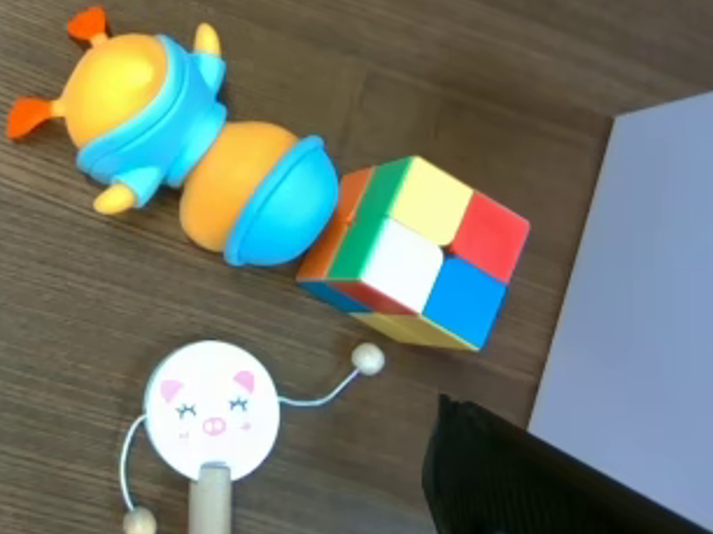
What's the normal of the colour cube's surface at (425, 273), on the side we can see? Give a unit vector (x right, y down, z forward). [0.48, -0.03, -0.88]
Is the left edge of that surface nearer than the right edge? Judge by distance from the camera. Yes.
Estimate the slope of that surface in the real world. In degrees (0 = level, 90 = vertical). 1 deg.
